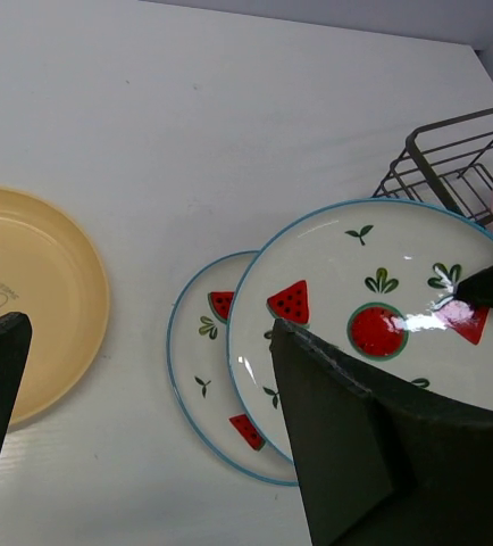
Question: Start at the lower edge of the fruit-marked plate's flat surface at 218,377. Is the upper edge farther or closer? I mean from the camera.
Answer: Farther.

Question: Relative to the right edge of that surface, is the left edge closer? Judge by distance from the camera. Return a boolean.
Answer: True

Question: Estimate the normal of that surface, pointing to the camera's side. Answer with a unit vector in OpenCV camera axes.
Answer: (0.36, -0.41, -0.84)

